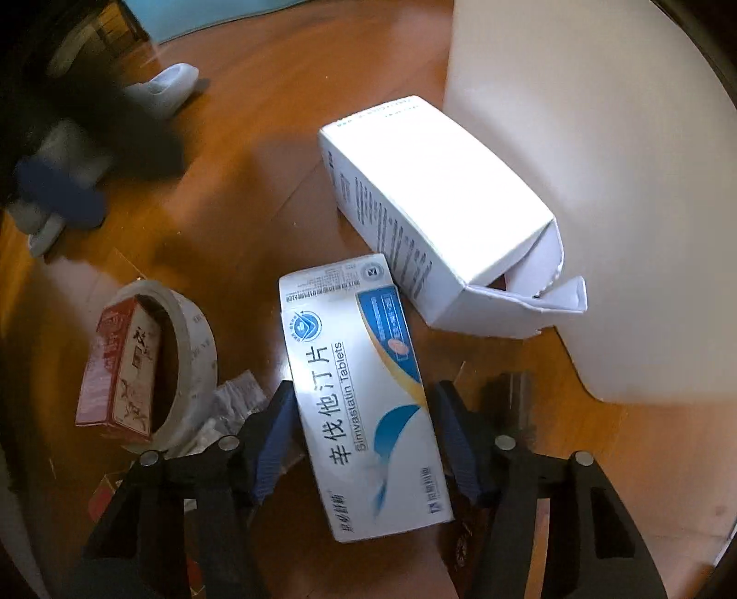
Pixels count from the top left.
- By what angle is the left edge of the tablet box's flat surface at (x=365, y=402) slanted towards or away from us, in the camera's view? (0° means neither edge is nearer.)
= 1° away from us
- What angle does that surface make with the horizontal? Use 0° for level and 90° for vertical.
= 2°
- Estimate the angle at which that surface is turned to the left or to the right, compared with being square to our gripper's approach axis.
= 2° to the left
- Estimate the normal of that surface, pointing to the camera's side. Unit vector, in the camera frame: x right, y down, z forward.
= (-0.01, -0.32, -0.95)
